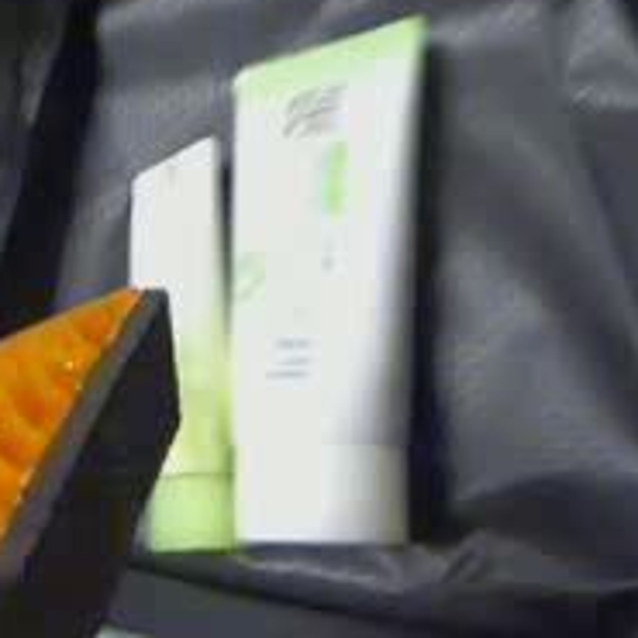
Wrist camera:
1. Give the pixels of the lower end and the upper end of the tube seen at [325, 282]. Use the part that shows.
[323, 547] and [333, 15]
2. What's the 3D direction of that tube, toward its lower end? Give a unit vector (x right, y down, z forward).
(-0.02, 0.99, -0.17)
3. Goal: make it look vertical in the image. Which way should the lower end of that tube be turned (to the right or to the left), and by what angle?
Turn it to the right by 1 degree.
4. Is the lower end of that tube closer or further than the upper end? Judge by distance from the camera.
Closer.
